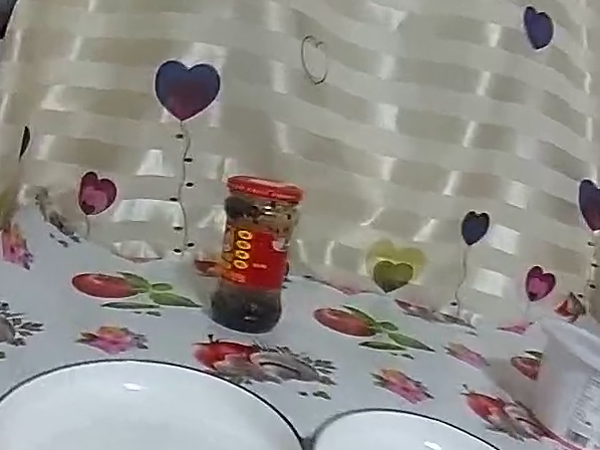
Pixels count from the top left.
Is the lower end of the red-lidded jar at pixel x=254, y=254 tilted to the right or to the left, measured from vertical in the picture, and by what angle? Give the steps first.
Ends: lower x=245, y=332; upper x=262, y=177
Result: left by 6 degrees
